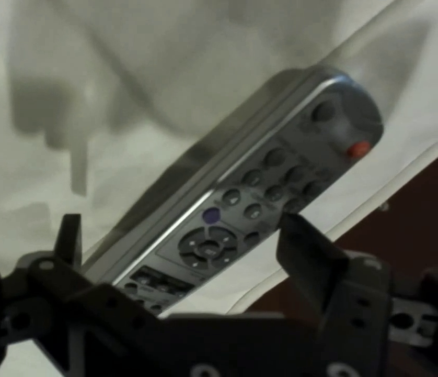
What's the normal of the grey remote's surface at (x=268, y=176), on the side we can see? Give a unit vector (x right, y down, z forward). [0.32, 0.58, -0.75]
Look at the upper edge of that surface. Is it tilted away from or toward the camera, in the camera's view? Toward the camera
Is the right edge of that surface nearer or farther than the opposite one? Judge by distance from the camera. Farther
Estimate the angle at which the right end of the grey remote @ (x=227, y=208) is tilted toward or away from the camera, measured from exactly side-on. 16° toward the camera
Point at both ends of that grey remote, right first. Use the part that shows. (x=365, y=91) and (x=111, y=307)
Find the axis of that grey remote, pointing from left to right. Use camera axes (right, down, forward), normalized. [0.72, -0.66, -0.22]
